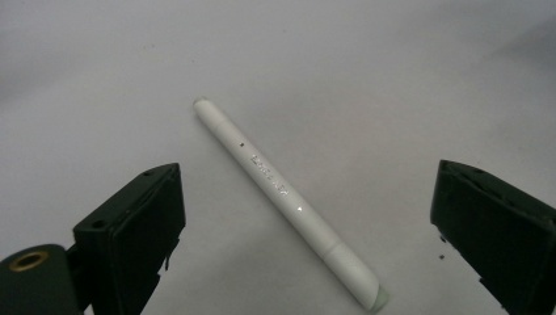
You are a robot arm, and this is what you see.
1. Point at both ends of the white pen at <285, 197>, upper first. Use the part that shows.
<198, 98> and <381, 306>
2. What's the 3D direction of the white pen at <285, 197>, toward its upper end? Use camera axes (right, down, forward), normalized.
x=-0.63, y=-0.67, z=0.40
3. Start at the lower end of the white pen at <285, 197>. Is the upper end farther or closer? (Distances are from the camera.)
Farther.
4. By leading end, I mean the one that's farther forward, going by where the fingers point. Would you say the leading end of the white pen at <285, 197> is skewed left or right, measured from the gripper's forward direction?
Left.
